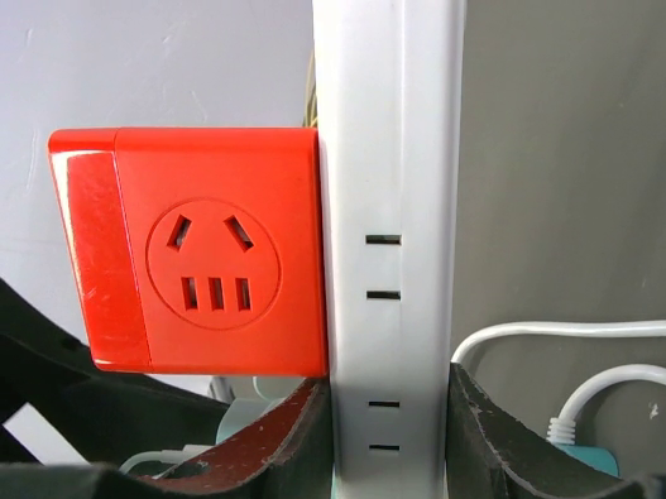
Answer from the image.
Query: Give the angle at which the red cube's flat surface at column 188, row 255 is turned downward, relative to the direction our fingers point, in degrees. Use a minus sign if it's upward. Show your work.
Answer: Normal (right, down, forward): (-0.14, 0.25, -0.96)
Fingers: (0.09, -0.69, 0.72)
Result: -29
